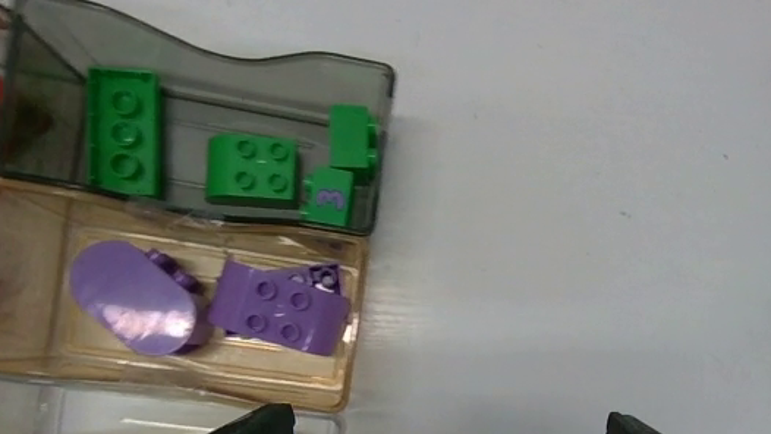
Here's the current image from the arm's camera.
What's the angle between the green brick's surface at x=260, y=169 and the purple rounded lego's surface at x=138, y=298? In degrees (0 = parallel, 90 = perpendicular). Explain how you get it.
Normal (right, down, forward): (-0.04, -0.21, -0.98)
Other normal: (0.02, -0.22, -0.98)
Result: 3°
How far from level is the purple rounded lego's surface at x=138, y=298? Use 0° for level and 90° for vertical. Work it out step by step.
Normal (right, down, forward): (0.02, -0.22, -0.98)
Up: (0.02, -0.22, -0.98)
Result: 0°
